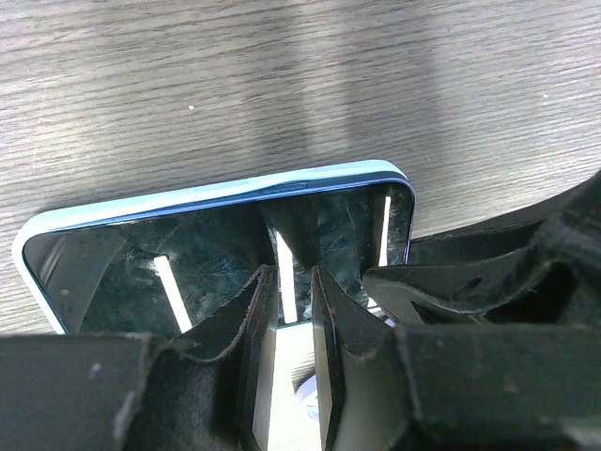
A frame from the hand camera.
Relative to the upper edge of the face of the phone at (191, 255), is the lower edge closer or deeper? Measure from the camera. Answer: deeper
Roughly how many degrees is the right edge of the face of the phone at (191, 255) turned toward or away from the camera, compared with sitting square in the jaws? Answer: 9° away from the camera
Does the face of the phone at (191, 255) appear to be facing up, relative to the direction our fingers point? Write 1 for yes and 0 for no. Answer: 1
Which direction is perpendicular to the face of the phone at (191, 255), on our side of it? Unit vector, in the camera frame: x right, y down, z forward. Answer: [0.17, 0.52, -0.84]
